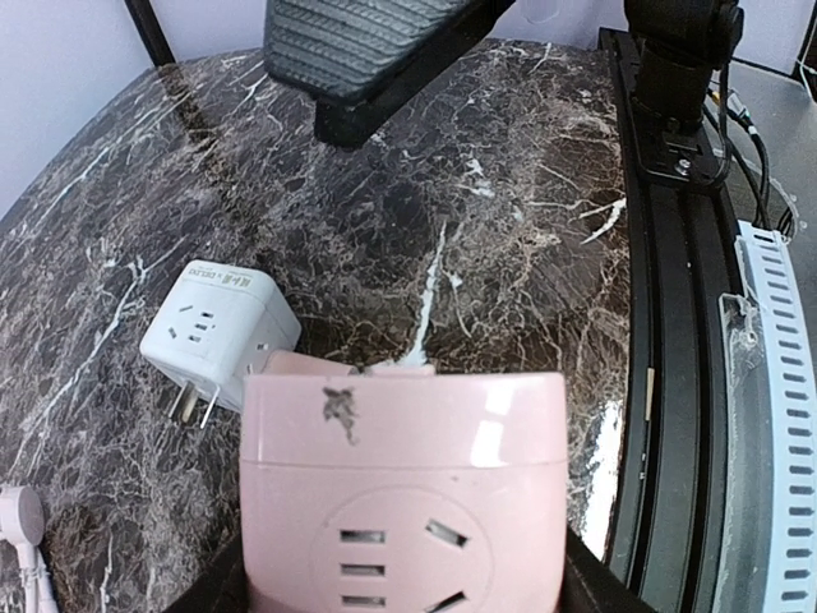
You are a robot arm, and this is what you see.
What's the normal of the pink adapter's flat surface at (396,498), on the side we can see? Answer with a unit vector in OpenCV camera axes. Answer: x=-0.01, y=-0.26, z=-0.96
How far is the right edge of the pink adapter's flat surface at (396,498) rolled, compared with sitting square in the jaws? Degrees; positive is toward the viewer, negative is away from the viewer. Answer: 1
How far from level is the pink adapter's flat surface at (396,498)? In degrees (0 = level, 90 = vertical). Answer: 20 degrees.
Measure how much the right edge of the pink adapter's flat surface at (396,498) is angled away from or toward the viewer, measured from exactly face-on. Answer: 2 degrees toward.
